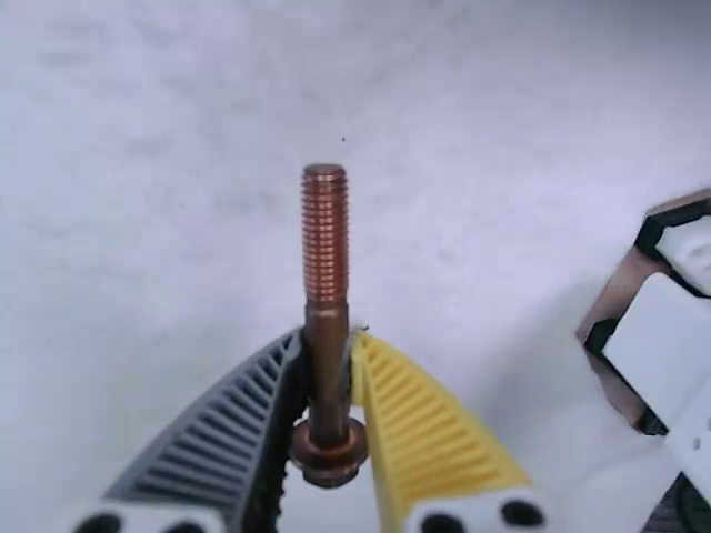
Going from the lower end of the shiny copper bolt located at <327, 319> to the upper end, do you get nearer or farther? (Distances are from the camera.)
nearer

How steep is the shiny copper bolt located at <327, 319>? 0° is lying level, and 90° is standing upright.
12 deg

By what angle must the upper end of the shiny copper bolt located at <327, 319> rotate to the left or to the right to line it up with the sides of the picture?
turn it right by 1 deg

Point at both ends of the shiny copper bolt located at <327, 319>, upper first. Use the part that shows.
<325, 164> and <329, 487>

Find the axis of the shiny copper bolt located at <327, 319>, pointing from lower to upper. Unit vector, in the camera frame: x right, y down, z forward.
(0.00, -0.97, -0.26)

